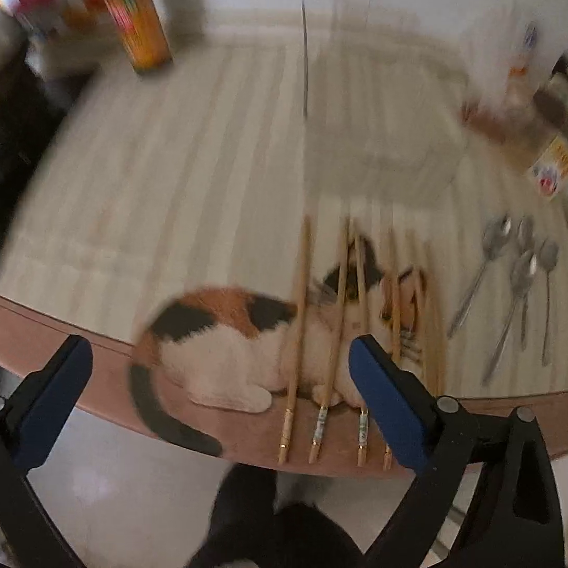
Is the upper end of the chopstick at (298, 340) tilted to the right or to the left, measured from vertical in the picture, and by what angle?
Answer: to the right by 6 deg
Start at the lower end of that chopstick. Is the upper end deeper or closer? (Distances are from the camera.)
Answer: deeper
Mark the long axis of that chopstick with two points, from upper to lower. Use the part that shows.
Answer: (305, 215) and (281, 464)
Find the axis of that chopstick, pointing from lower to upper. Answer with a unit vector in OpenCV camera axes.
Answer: (0.07, -0.95, 0.29)
